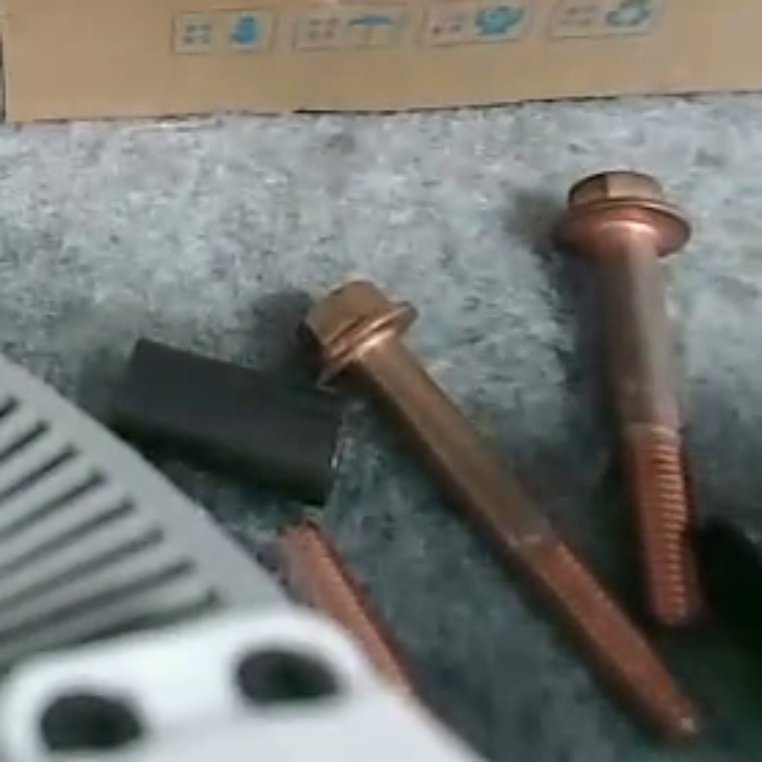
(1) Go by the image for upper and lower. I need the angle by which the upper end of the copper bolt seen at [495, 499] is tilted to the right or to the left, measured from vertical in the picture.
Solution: 39° left
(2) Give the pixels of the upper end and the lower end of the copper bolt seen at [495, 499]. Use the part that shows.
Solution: [329, 294] and [686, 740]
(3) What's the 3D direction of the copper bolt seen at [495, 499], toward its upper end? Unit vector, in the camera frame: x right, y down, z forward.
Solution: x=-0.58, y=-0.79, z=0.19
